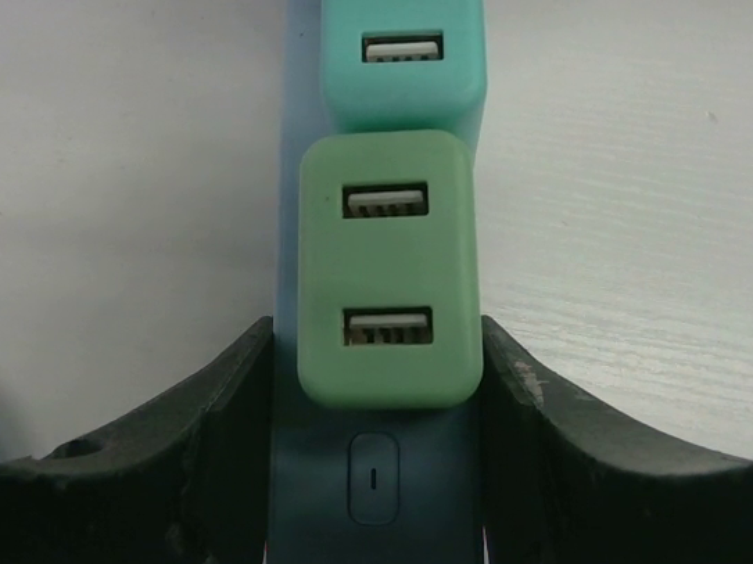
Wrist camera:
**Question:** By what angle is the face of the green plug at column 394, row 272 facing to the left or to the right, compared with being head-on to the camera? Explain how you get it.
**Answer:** Normal (right, down, forward): [-0.08, -0.15, -0.98]
Result: 3° to the left.

